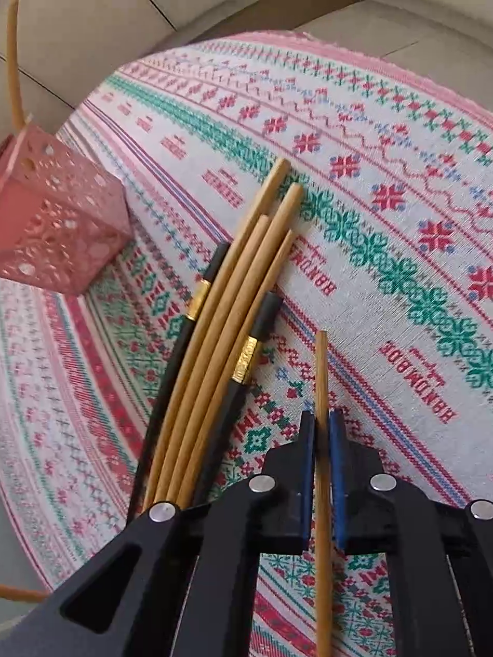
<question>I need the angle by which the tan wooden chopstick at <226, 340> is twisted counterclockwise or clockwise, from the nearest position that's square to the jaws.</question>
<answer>Clockwise by 24 degrees</answer>
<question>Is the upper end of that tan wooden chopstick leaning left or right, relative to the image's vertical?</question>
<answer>Right</answer>
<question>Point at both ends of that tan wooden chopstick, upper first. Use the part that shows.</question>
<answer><300, 185> and <169, 500></answer>
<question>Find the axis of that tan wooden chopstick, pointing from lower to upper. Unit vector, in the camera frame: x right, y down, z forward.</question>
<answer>[0.40, -0.92, -0.05]</answer>
